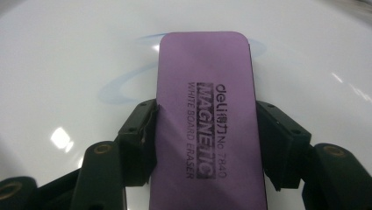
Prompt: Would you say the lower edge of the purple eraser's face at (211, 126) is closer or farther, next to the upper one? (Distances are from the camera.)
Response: closer

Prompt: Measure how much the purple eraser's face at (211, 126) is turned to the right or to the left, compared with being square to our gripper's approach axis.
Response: 4° left

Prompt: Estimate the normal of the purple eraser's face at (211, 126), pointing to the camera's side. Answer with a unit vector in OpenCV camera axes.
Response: (-0.05, -0.29, -0.96)

